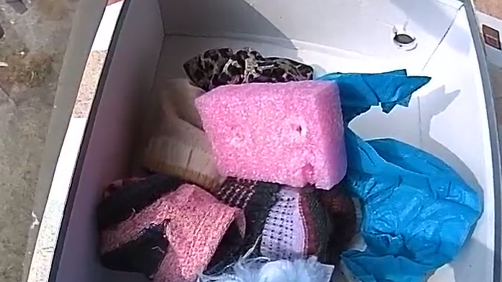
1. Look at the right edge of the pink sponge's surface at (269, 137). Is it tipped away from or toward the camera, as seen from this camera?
toward
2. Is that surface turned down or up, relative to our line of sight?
down
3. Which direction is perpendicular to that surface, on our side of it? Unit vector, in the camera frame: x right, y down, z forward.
x=-0.57, y=0.44, z=-0.70
